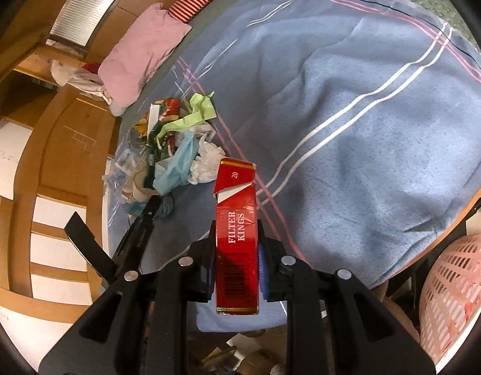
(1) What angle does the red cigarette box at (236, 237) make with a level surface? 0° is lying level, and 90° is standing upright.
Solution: 2°
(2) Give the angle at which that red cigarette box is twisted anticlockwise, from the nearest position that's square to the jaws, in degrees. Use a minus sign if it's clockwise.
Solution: 2
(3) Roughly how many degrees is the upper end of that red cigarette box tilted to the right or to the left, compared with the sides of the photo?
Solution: left by 1°
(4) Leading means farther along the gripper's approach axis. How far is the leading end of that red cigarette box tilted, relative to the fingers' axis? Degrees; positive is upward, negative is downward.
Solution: 55
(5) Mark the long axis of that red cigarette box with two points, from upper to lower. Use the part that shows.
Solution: (235, 158) and (238, 315)
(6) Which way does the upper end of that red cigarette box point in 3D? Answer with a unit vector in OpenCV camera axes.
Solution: (-0.03, -0.95, 0.30)
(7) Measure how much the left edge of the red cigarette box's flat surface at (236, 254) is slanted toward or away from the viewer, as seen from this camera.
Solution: away by 1°
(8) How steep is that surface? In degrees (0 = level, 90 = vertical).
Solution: 37°
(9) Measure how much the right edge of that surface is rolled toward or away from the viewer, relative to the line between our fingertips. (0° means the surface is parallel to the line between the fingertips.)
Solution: toward by 1°
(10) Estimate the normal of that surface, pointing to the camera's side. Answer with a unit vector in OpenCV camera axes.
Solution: (0.00, -0.29, -0.96)
